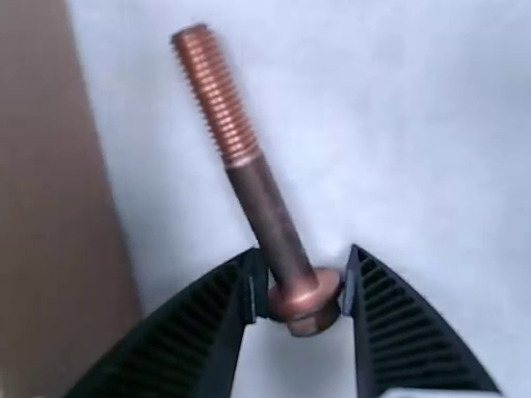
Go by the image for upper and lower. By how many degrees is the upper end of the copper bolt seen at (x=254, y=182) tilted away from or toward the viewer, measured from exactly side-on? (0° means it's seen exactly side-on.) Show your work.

Ends: upper (x=187, y=27); lower (x=319, y=332)
Axis, lower to upper (right, down, forward): [-0.39, -0.90, -0.21]
Result: 11° toward

